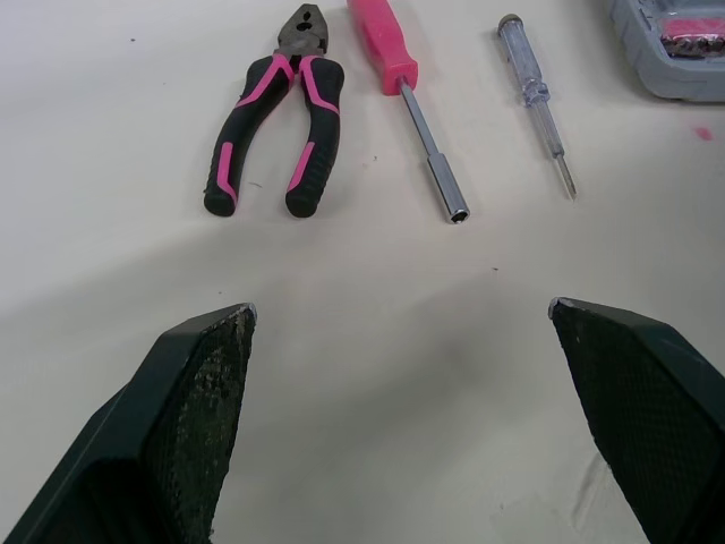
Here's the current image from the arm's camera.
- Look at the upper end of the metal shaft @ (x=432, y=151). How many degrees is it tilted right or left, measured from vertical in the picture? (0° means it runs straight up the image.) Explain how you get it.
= Ends: upper (x=400, y=78); lower (x=463, y=221)
Result: left by 24 deg
